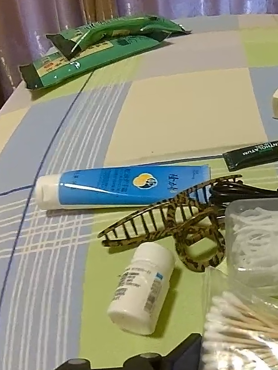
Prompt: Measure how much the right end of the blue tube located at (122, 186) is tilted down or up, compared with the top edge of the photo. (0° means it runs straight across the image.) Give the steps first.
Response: Ends: right (210, 179); left (35, 197)
Result: 6° up.

